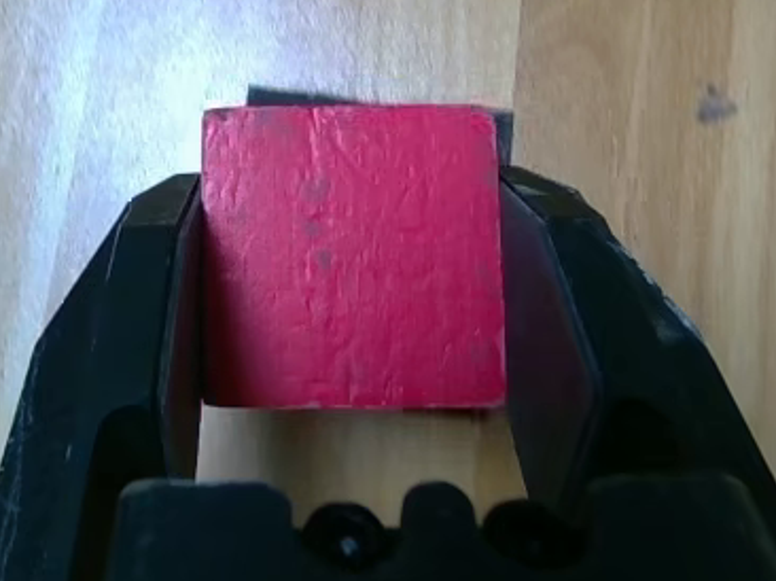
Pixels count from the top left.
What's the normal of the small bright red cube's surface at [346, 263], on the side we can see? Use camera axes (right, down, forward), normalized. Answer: [0.11, -0.02, -0.99]
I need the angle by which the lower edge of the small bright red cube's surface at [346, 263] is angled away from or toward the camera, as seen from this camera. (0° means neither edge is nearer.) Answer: toward by 3°
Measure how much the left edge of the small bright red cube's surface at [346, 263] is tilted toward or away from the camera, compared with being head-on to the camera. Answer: toward by 3°
